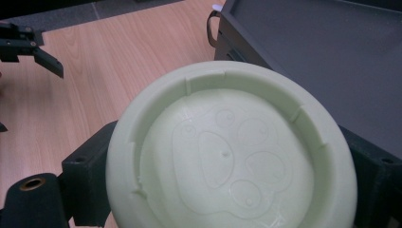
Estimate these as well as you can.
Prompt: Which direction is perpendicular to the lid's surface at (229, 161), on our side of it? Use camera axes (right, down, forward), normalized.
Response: [0.03, -0.50, -0.86]

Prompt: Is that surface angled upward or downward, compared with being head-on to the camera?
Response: Upward.

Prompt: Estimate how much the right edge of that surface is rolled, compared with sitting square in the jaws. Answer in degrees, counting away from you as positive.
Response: 1

